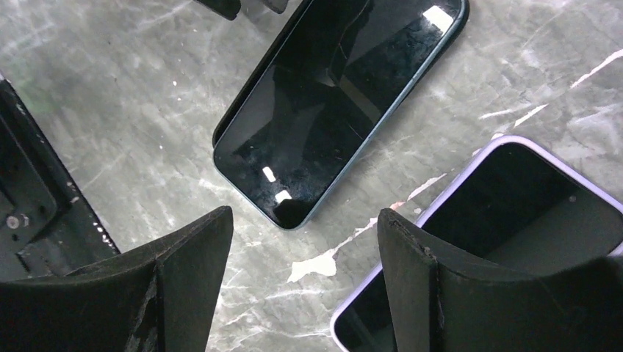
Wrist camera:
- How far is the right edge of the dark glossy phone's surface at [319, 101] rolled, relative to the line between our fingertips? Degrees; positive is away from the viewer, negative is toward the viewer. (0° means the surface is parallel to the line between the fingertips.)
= -17
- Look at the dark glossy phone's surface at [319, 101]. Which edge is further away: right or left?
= the left edge
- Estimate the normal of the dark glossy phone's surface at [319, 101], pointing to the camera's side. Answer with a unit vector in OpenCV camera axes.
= [-0.31, 0.03, -0.95]
